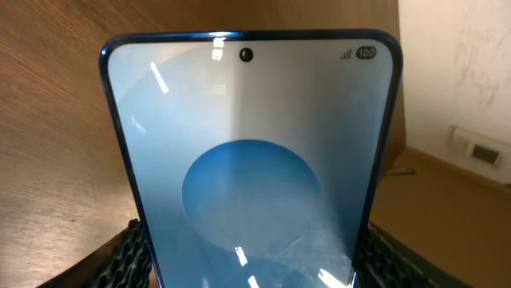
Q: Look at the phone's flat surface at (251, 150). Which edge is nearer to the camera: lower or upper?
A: upper
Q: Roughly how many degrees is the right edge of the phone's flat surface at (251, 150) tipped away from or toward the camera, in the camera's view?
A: 2° toward
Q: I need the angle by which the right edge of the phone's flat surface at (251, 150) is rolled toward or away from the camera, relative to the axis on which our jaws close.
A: 1° toward
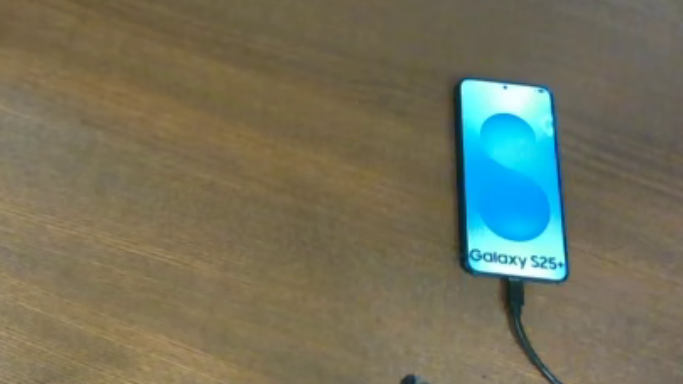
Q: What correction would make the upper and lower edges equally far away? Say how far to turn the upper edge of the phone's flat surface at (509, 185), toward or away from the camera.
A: turn it 21° toward the camera
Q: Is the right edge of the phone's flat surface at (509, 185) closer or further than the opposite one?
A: further
